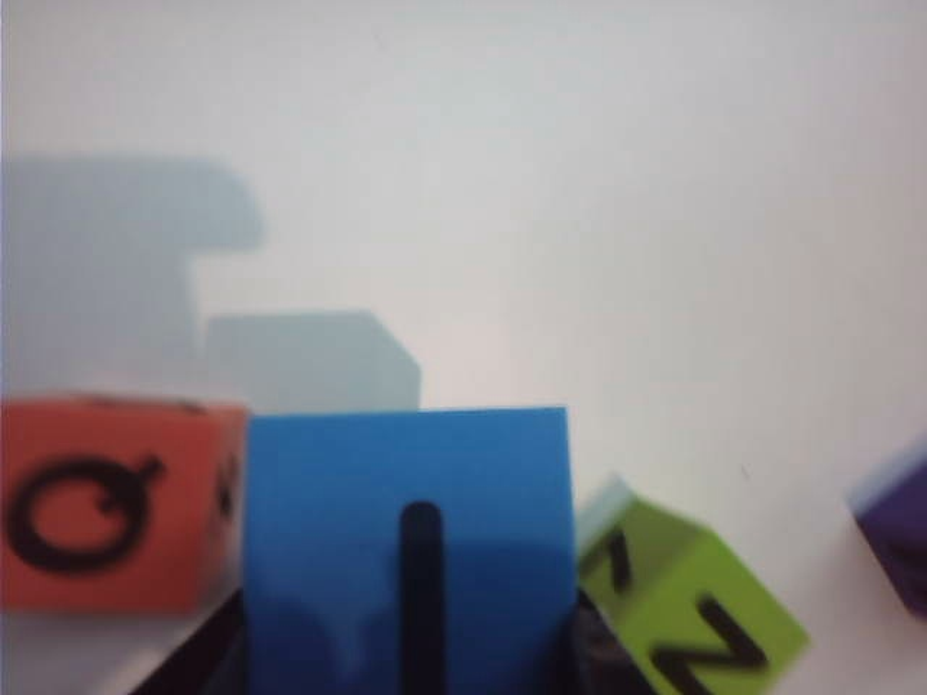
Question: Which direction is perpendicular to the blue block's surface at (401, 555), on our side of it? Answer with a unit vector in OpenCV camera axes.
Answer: (0.03, -0.13, -0.99)

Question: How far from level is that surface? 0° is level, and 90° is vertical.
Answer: 11°

